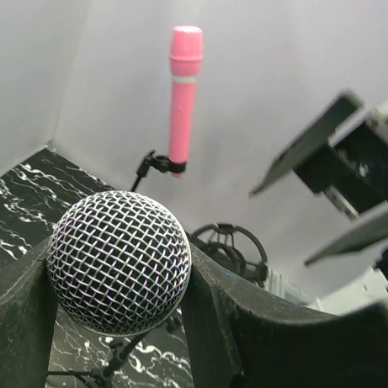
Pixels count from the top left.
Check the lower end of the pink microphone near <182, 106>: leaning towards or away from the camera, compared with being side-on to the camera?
away
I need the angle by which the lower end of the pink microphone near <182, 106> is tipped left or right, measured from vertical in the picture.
5 deg left
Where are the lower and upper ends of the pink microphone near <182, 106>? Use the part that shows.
<176, 176> and <189, 26>
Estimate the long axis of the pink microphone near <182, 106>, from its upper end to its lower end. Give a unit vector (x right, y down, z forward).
[-0.10, 0.82, 0.57]
